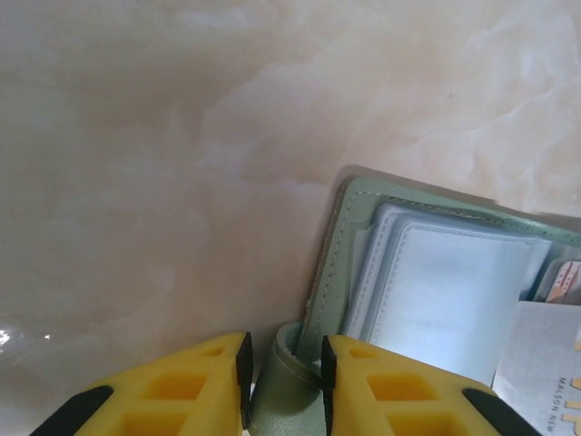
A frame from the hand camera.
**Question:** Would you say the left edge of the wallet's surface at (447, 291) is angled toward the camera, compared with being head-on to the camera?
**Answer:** yes

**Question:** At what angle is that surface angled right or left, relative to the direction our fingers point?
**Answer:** 20° right

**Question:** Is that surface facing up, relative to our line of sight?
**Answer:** no

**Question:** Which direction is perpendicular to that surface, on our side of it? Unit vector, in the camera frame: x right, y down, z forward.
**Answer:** (0.34, 0.21, -0.92)

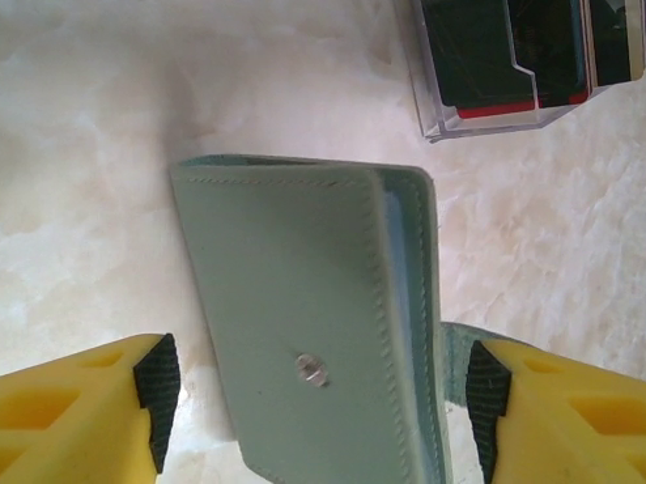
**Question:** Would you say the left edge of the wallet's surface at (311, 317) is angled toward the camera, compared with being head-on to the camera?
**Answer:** no

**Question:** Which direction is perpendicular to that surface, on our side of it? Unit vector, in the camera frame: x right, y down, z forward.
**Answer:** (-0.60, 0.39, -0.70)

